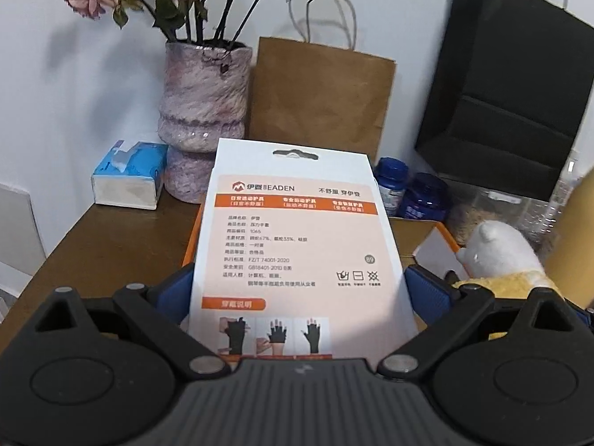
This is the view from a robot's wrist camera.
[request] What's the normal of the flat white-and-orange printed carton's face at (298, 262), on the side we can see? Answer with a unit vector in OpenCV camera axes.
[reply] (0.15, -0.63, -0.76)
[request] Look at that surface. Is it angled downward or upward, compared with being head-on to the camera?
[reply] upward
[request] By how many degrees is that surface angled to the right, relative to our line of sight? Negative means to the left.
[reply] 11
